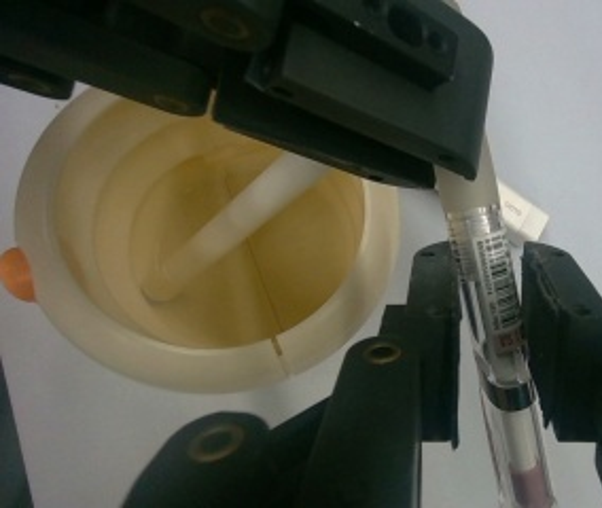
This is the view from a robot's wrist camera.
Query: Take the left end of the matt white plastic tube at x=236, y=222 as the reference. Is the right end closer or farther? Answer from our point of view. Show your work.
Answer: Ends: right x=316, y=155; left x=147, y=297
Axis, left to right (right, down, forward): x=0.54, y=-0.37, z=-0.76
Result: closer
